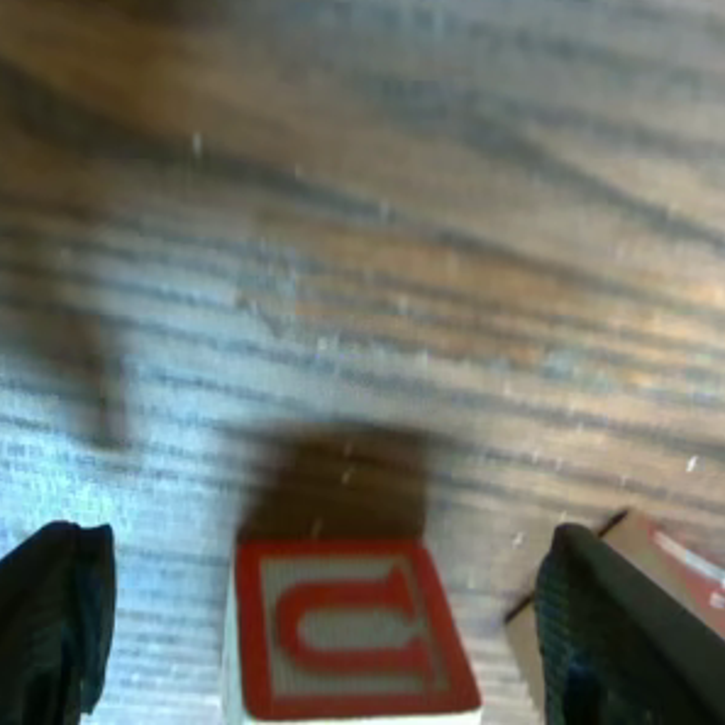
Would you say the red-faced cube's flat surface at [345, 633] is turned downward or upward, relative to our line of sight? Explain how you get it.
Normal (right, down, forward): x=0.09, y=-0.86, z=-0.49
Result: Up
